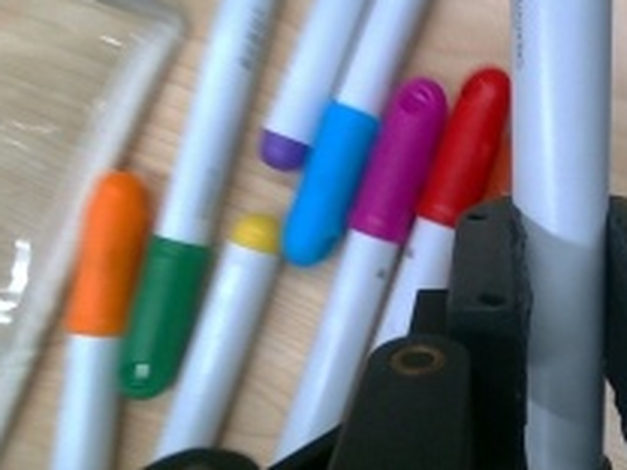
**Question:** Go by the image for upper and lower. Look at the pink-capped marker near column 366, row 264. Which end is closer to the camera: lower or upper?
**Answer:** Upper

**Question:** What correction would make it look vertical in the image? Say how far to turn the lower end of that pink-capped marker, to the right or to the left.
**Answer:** Turn it 17° right

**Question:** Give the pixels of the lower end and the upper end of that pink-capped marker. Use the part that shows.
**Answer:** column 302, row 466 and column 424, row 79

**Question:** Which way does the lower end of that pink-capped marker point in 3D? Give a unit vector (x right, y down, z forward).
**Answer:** [-0.28, 0.95, 0.12]

